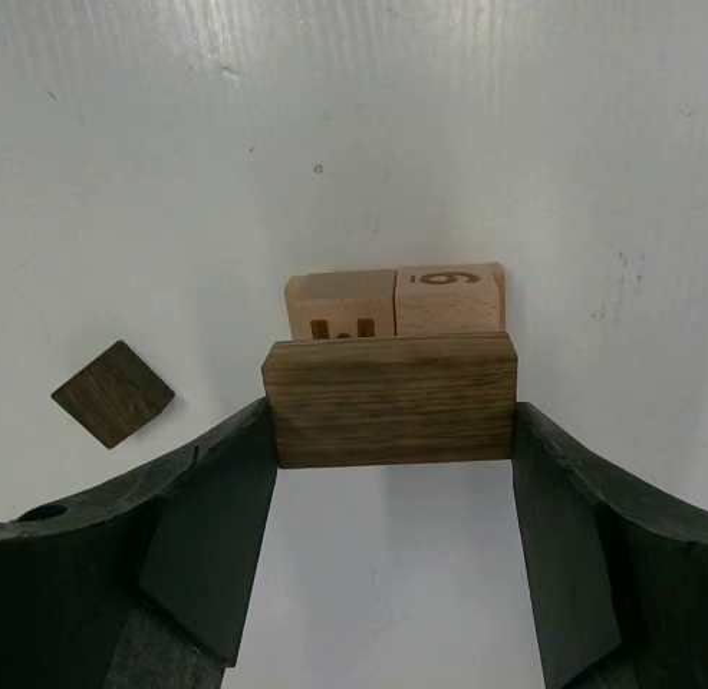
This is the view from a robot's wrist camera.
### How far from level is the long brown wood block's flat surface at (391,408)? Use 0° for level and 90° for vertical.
3°

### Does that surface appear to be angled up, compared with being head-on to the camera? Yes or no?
No

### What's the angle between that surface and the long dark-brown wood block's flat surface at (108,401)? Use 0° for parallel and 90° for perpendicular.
1°

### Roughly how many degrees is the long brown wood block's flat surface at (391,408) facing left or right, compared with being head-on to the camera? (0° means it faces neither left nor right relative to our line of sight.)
1° left

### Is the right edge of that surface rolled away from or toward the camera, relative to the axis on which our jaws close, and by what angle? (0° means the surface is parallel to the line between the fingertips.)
2° away

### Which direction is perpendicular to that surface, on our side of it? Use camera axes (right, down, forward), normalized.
(-0.08, 0.36, -0.93)

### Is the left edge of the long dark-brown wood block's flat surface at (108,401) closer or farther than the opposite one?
Farther

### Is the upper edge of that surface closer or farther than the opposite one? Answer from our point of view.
Closer

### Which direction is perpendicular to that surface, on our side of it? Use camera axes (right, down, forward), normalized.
(-0.08, 0.38, -0.92)

